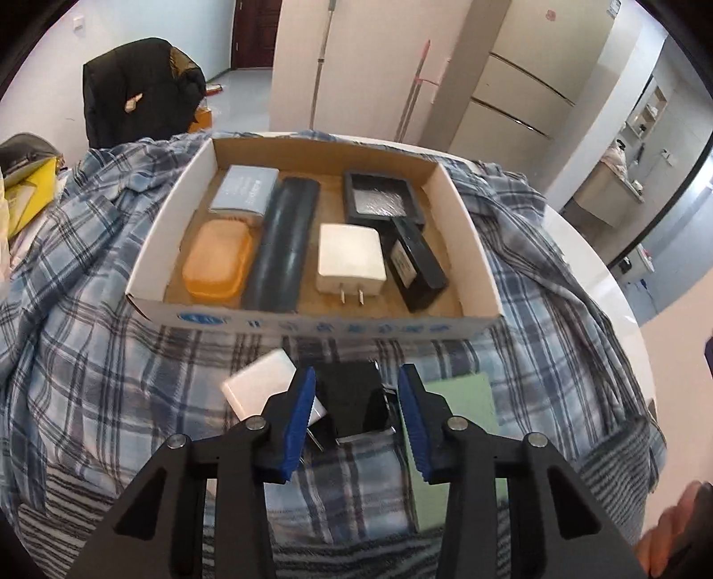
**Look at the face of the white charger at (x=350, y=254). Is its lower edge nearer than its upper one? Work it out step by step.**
Normal (right, down, forward): x=0.21, y=-0.53, z=-0.82
Result: yes

